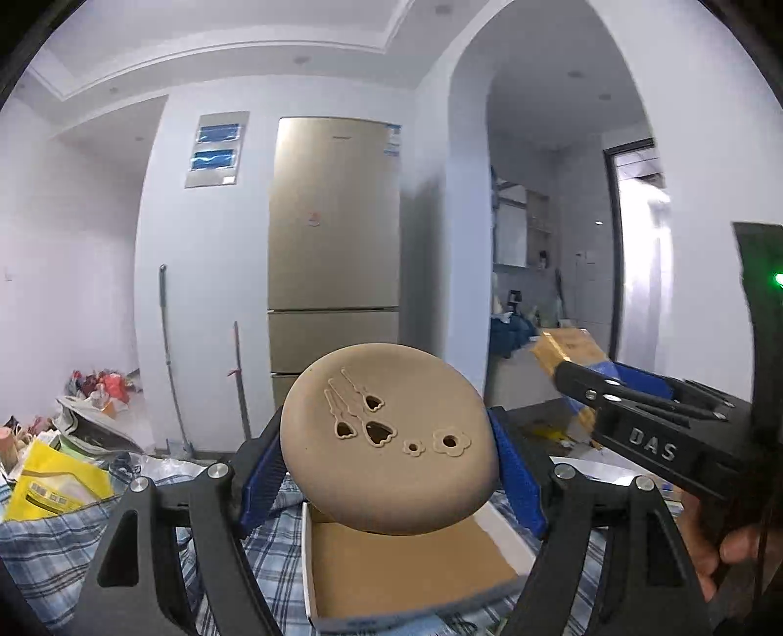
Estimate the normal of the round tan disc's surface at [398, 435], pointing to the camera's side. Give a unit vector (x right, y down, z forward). x=0.12, y=-0.76, z=-0.64
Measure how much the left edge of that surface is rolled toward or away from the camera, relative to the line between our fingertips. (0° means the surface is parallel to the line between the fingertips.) 6° toward
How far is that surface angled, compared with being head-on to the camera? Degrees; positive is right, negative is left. 9
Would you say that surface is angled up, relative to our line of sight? yes
